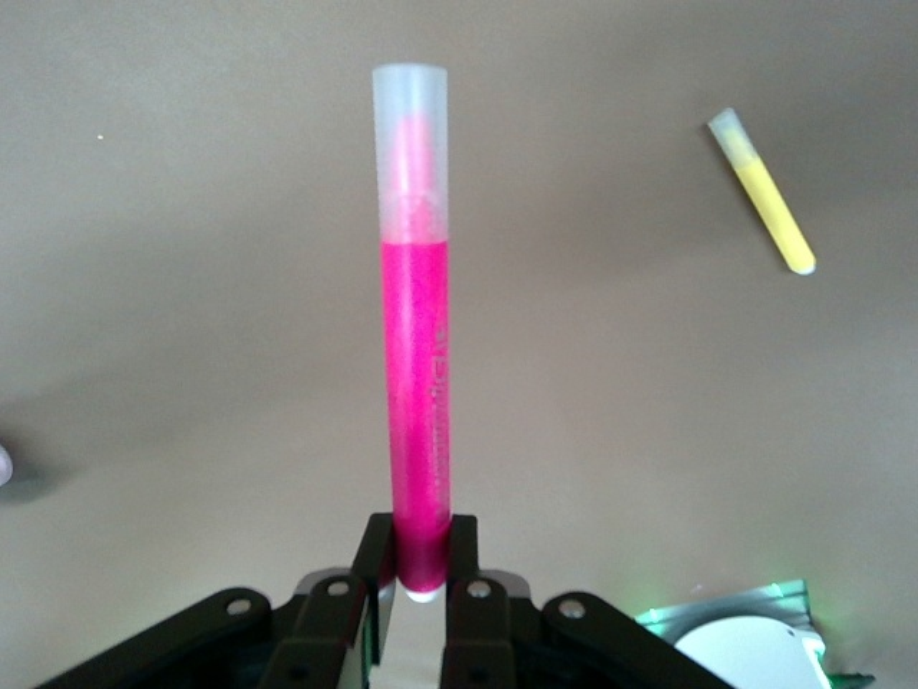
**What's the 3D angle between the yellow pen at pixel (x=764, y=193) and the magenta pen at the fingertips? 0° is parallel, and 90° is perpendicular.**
41°

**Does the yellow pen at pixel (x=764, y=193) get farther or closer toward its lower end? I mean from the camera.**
farther

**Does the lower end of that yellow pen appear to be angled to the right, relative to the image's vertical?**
yes

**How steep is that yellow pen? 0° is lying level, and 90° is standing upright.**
1°

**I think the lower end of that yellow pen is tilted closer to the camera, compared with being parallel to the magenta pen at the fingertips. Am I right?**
no

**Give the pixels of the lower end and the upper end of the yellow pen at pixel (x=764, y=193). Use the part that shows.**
(x=809, y=274) and (x=718, y=114)

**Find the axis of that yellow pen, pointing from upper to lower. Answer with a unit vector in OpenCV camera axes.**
(0.65, 0.67, 0.36)

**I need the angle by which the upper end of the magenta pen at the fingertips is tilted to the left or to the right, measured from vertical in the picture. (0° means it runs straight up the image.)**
1° to the left

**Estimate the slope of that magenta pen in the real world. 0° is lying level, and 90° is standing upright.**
13°

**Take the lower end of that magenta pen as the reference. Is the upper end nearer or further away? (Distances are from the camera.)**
nearer

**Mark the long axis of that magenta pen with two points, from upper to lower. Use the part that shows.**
(x=409, y=65) and (x=423, y=600)

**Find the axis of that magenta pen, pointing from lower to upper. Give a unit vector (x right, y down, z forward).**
(0.00, -0.96, -0.30)

